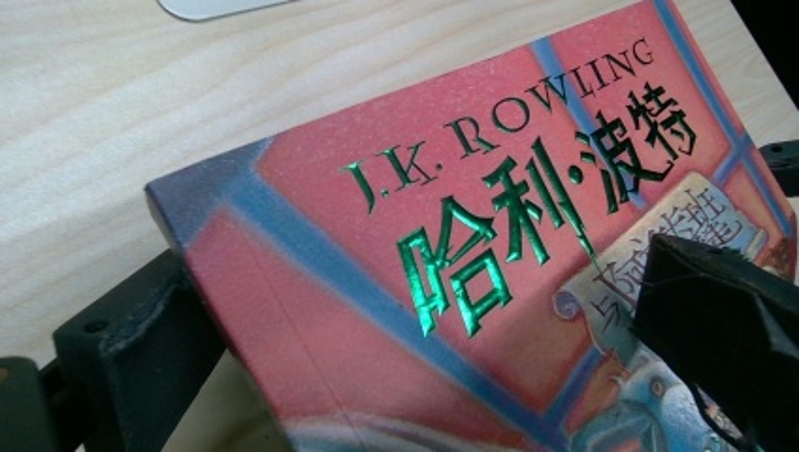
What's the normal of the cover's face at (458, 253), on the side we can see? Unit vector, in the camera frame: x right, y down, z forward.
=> [0.36, -0.23, -0.90]
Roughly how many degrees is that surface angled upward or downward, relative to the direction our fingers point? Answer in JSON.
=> {"direction": "up", "degrees": 32}
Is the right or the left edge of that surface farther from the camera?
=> The right edge
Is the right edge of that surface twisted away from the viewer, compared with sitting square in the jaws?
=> Yep
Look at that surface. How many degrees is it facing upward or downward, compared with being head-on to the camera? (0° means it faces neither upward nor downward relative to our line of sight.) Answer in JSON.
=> {"direction": "up", "degrees": 12}
